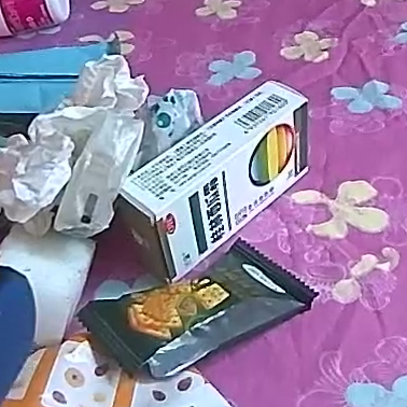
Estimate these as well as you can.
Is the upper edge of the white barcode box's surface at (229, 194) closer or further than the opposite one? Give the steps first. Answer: Normal (right, down, forward): (0.69, 0.45, -0.56)
Result: closer
